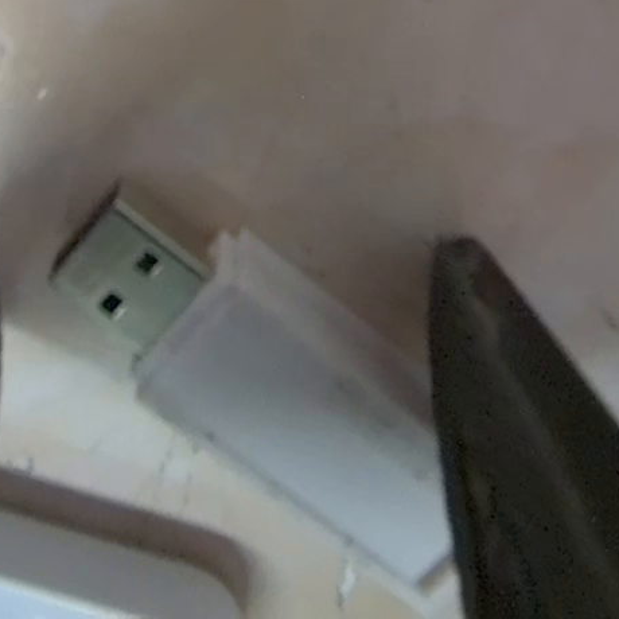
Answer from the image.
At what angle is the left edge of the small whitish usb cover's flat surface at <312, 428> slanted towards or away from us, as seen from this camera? towards us by 3 degrees
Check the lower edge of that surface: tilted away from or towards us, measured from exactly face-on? away from us
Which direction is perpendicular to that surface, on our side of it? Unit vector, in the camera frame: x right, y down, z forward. x=0.04, y=0.72, z=-0.69
